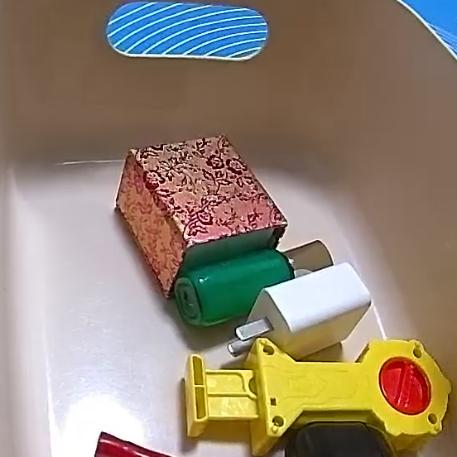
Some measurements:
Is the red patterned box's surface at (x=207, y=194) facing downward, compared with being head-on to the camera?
nope
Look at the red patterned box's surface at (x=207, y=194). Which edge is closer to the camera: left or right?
left
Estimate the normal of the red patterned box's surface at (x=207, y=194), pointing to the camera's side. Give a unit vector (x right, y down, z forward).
[0.26, -0.65, -0.72]
